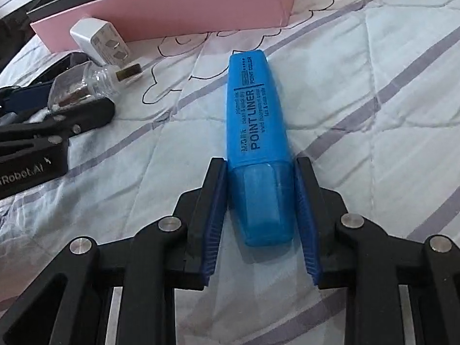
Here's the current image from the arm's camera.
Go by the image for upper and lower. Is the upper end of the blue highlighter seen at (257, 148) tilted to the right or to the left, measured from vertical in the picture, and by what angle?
To the left by 7 deg
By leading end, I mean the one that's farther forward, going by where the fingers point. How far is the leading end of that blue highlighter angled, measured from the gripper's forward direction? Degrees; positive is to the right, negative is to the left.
-6
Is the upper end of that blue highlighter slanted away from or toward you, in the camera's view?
Away from me
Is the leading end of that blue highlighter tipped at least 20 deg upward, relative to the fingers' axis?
Yes
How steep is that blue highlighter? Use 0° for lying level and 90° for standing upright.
0 deg
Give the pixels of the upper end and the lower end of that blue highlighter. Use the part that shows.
(246, 51) and (268, 245)
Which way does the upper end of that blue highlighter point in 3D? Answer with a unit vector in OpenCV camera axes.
(-0.04, -0.86, 0.51)
